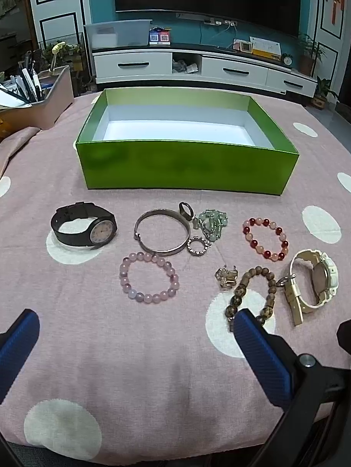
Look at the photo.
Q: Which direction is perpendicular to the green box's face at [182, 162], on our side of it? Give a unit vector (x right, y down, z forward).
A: [0.04, 0.80, -0.59]
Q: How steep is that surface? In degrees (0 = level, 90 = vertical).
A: 90°.
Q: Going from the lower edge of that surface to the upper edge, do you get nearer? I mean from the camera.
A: Yes.
